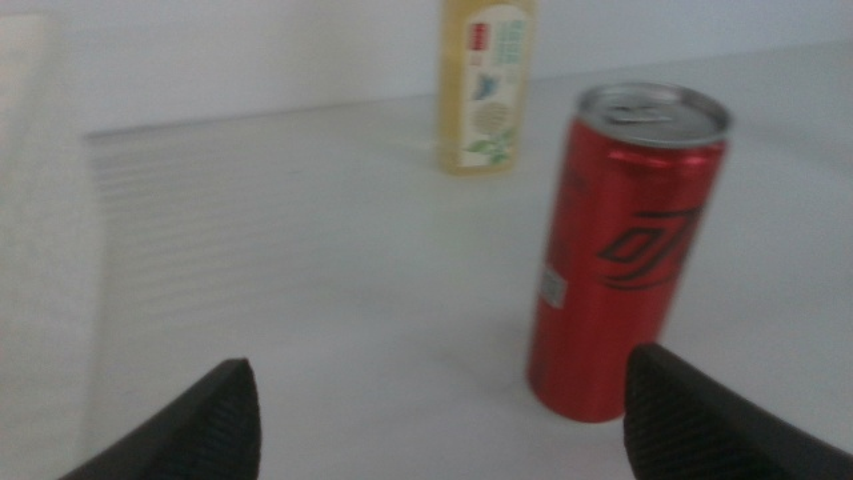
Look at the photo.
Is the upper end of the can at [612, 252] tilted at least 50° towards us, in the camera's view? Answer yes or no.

No.

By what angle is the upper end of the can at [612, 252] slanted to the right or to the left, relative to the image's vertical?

18° right.

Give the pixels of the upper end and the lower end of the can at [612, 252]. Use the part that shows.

[667, 83] and [560, 415]

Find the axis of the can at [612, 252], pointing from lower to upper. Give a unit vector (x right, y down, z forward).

[0.07, -0.80, -0.60]

